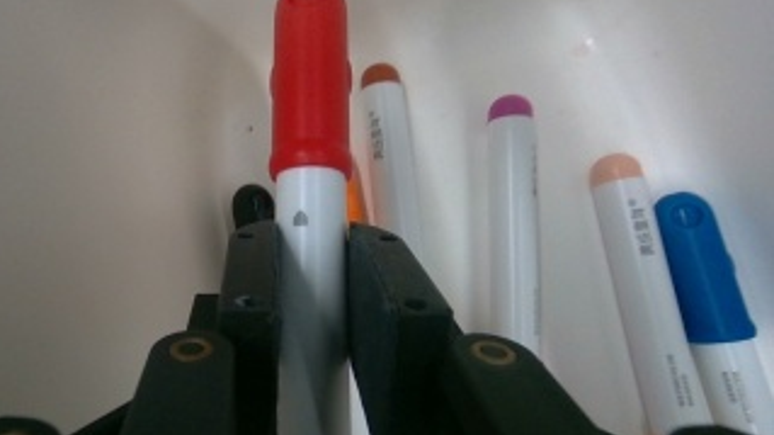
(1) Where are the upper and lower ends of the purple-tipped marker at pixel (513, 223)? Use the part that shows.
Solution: (508, 95) and (518, 352)
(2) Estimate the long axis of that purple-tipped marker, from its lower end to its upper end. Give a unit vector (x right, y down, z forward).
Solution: [0.01, -0.97, 0.24]
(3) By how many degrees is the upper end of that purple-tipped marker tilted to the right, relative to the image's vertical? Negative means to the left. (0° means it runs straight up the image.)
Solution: -2
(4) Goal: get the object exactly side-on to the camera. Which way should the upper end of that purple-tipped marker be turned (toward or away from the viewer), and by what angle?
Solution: turn it 14 degrees toward the viewer
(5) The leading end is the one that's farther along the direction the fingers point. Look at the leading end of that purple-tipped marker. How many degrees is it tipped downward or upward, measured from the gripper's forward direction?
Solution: 60 degrees up
